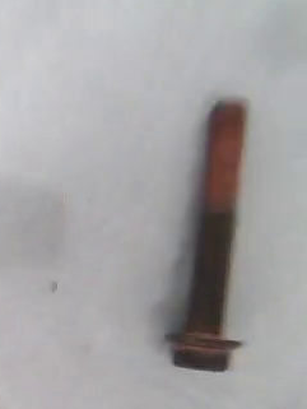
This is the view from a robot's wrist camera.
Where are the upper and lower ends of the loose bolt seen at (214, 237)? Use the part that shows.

(229, 99) and (199, 370)

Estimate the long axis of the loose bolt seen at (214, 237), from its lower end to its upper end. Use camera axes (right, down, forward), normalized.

[0.08, -0.99, 0.07]

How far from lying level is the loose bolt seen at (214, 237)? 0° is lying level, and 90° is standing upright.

3°

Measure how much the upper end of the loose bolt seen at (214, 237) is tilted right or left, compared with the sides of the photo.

6° right

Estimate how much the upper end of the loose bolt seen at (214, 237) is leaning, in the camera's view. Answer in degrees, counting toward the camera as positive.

-2

